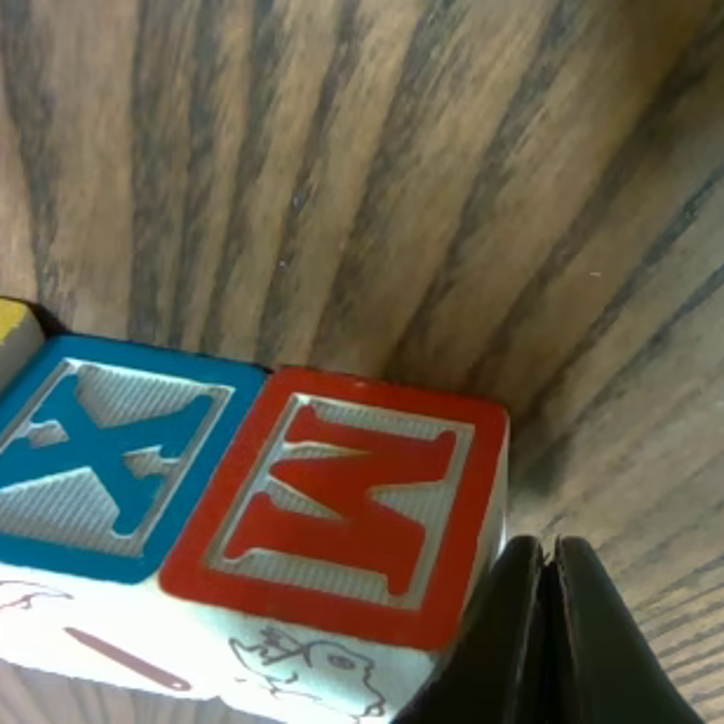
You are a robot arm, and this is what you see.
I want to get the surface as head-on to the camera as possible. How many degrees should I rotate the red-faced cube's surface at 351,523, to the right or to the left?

turn it 8° to the right

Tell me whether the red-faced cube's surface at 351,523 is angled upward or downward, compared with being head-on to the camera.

upward

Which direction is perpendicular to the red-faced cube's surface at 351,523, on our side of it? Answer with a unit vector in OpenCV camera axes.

[-0.11, -0.65, -0.76]

